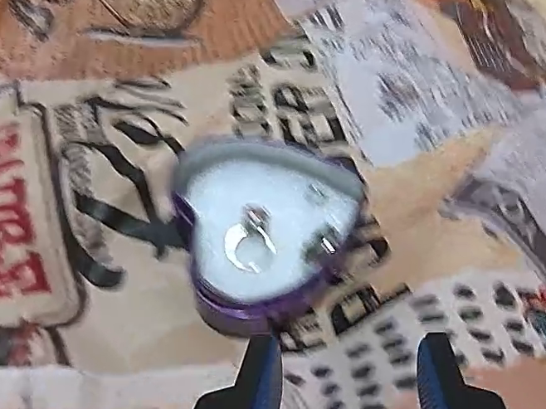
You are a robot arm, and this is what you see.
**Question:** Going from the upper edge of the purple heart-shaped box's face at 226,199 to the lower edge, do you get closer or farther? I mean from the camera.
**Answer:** Closer

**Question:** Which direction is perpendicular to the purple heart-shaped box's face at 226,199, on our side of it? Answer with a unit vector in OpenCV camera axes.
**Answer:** x=0.01, y=-0.66, z=-0.75

